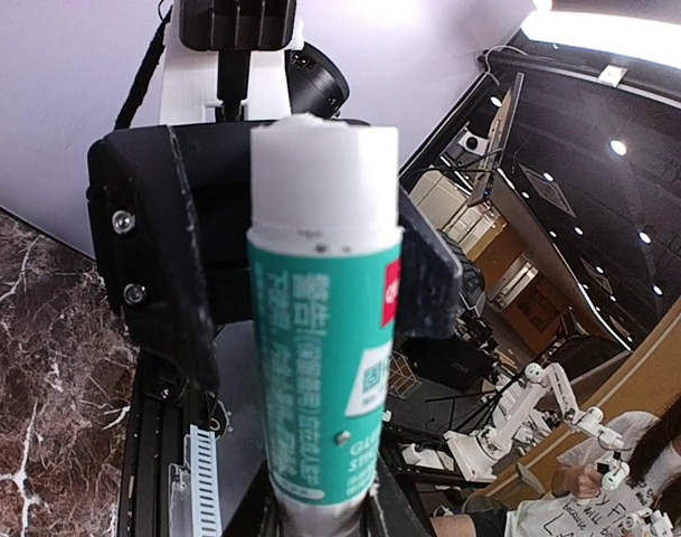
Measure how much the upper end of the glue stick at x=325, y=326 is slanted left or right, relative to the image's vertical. 1 deg right
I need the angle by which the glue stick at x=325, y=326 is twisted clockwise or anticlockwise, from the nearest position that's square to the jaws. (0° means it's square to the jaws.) 2 deg clockwise
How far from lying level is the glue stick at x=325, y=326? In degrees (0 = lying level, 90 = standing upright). 53 deg
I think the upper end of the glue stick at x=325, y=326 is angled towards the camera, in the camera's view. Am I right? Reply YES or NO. YES
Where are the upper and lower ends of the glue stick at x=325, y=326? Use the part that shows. x=327, y=115 and x=319, y=536
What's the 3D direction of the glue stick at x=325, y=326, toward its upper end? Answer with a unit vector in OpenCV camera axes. x=0.03, y=-0.95, z=-0.32
